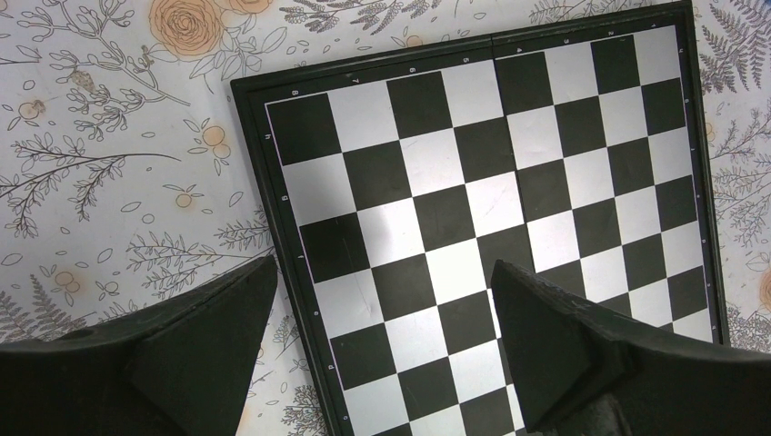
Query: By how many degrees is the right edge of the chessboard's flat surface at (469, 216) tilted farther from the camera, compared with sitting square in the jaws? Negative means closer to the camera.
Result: 13
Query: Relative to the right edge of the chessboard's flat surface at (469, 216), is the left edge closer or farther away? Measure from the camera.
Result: Closer
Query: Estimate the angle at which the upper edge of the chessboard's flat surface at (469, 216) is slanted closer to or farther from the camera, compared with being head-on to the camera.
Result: Closer by 5°
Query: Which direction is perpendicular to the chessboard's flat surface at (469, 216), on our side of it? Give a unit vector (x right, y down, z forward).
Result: (0.22, 0.08, -0.97)
